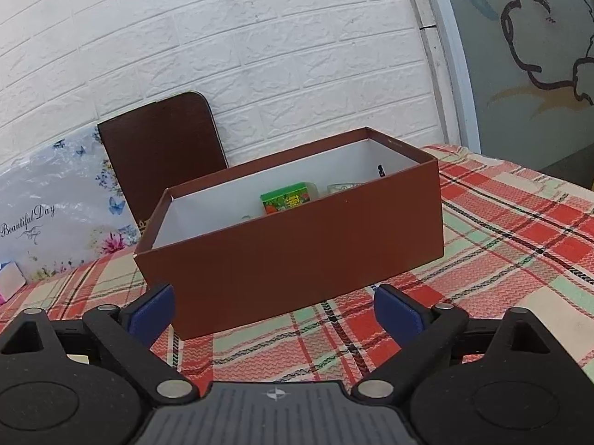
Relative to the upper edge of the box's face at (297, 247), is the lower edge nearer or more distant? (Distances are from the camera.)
more distant
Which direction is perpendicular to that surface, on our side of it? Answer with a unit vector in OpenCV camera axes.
[0.18, 0.42, -0.89]
